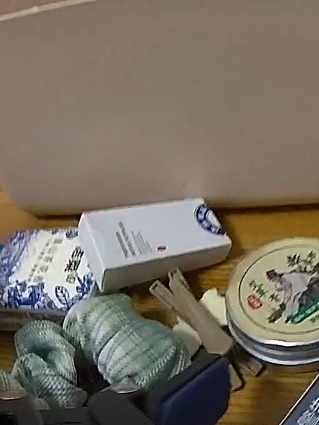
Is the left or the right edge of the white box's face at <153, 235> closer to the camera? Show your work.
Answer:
Normal (right, down, forward): (0.17, -0.73, -0.66)
Result: The left edge
